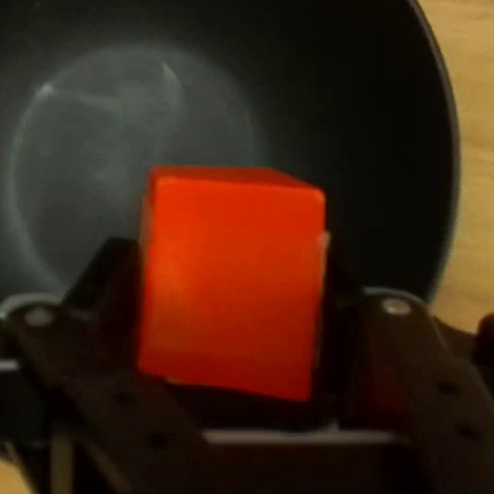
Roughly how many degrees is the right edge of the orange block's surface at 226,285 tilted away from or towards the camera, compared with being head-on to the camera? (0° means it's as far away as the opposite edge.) 5° away from the camera.
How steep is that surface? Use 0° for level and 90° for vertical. 4°.
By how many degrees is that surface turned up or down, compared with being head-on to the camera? 4° down.
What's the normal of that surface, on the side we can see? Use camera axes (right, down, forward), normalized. x=0.12, y=0.01, z=-0.99
